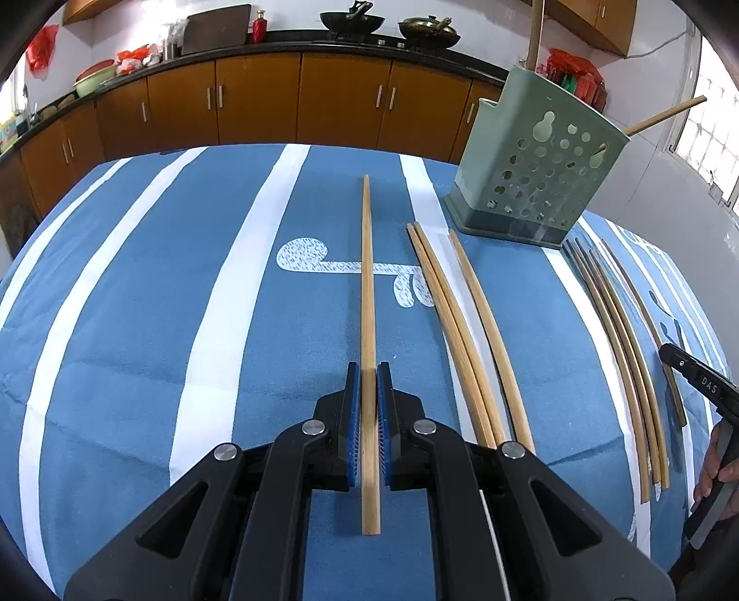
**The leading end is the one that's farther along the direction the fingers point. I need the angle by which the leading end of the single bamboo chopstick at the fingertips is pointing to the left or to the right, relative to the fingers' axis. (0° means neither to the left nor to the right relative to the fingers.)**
1° to the left

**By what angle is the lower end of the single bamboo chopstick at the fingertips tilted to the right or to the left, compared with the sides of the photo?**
1° to the right

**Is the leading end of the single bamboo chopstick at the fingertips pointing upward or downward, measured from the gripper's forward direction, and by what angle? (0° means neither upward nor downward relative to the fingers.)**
35° upward

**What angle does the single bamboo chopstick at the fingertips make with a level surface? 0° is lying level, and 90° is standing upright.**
1°

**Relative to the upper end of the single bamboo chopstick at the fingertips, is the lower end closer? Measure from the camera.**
yep

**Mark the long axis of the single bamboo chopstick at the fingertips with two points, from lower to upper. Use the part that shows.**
(x=370, y=535) and (x=366, y=174)

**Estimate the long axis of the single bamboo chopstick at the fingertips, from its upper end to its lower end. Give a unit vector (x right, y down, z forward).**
[0.01, 0.77, -0.64]

